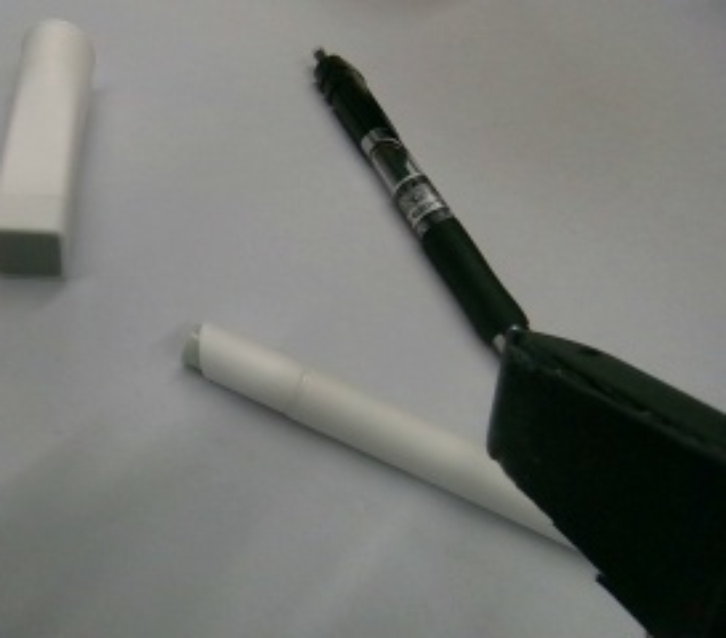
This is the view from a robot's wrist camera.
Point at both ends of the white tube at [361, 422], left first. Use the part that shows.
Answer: [189, 340] and [579, 526]
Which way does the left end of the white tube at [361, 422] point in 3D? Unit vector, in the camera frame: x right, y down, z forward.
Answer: x=-0.88, y=-0.43, z=-0.19
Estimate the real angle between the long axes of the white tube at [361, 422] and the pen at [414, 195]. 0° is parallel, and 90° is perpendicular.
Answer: 51 deg.
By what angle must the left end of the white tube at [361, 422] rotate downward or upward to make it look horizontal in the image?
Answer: Turn it down by 25 deg.
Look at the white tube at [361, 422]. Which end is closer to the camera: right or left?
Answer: Left.
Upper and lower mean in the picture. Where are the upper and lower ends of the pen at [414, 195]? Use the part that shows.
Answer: [317, 51] and [512, 344]
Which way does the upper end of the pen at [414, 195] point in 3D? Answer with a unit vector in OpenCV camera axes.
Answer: x=-0.40, y=-0.82, z=0.41
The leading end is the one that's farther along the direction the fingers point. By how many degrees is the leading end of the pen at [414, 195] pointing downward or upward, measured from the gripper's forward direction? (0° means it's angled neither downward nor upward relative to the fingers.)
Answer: Up by 39 deg.
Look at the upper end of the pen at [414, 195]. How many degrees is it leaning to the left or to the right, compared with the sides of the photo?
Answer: Left by 34 deg.
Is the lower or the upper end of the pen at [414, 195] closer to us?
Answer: Lower.
